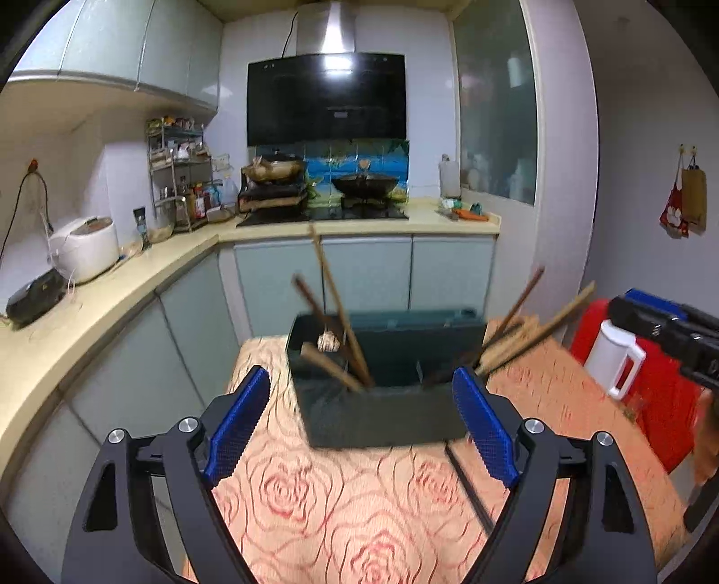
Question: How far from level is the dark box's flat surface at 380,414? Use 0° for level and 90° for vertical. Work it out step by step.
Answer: Normal (right, down, forward): (0.02, 0.45, -0.89)
Up: (-0.02, -0.90, -0.43)
Result: 88°

